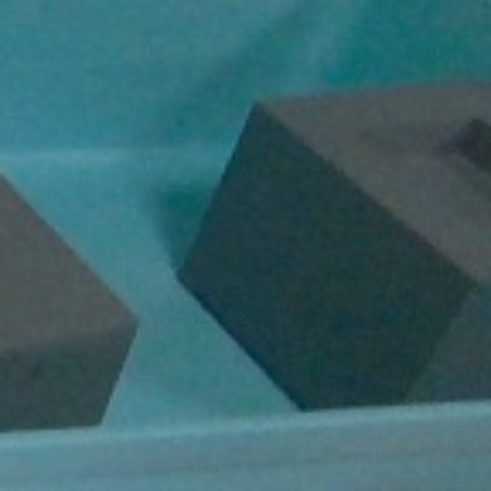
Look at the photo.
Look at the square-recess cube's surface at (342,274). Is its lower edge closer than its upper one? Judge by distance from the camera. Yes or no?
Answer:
No.
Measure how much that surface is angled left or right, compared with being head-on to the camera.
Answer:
46 deg left.
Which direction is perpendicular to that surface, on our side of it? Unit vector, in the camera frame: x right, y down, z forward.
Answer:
x=-0.75, y=0.15, z=-0.65
